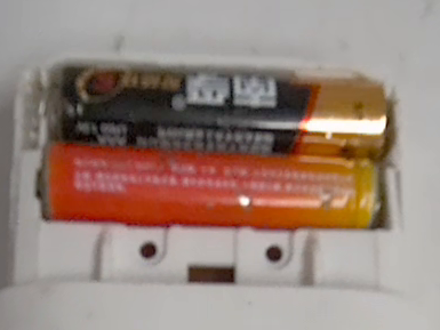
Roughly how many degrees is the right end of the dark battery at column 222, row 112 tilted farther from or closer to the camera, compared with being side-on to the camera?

2 degrees closer to the camera

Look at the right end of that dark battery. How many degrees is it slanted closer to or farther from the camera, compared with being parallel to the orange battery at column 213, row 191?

2 degrees closer to the camera

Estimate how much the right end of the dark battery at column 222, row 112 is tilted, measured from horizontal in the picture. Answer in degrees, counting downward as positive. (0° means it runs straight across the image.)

2

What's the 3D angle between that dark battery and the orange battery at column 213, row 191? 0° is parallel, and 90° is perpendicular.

2 degrees

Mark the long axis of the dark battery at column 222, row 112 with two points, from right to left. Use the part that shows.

column 391, row 118 and column 54, row 105

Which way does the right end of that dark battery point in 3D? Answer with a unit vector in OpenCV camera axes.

x=1.00, y=0.04, z=-0.03

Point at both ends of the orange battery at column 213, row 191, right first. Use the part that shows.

column 380, row 201 and column 46, row 181

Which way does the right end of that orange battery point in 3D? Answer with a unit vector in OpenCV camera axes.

x=1.00, y=0.06, z=0.00

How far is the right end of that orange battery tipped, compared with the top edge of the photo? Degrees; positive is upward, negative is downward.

-3

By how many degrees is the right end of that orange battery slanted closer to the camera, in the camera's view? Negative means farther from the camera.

1

